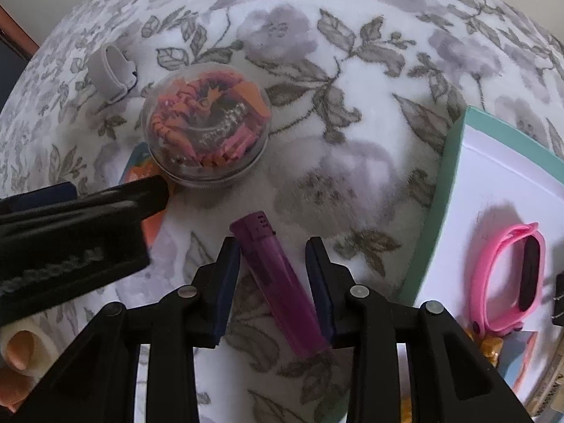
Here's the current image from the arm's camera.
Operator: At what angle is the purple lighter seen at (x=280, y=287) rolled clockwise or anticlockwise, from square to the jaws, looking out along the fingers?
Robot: 30 degrees anticlockwise
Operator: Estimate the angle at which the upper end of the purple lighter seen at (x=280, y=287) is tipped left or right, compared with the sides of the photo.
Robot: 27 degrees left
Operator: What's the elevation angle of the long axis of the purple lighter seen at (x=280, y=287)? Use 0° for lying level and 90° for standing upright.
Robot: 4 degrees
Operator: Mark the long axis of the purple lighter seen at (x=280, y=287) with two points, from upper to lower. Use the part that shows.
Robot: (x=246, y=215) and (x=318, y=357)
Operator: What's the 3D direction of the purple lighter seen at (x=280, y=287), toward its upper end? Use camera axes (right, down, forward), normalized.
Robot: (-0.44, -0.88, 0.16)
